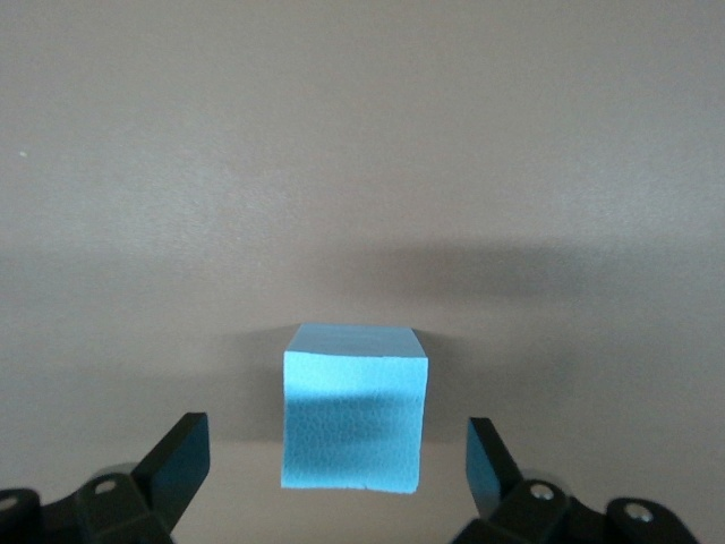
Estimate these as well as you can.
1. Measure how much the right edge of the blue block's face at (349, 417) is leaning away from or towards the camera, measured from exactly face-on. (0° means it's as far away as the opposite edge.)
1 degree away.
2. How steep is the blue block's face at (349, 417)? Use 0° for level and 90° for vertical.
2 degrees.
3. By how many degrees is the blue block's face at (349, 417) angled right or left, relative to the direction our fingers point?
3 degrees right.
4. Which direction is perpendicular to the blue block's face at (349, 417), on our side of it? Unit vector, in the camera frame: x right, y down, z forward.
x=0.04, y=0.05, z=-1.00
